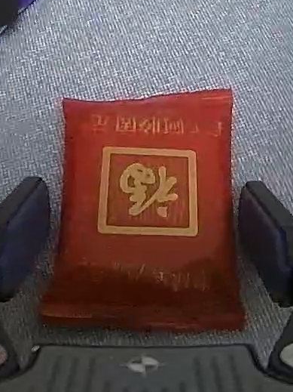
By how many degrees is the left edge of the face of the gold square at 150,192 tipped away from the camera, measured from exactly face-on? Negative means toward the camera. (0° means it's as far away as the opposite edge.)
-1
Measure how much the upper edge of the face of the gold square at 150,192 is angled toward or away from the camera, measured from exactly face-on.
20° away from the camera
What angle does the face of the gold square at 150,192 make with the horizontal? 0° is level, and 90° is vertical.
4°
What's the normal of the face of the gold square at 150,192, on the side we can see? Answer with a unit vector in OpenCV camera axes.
[0.02, -0.34, -0.94]
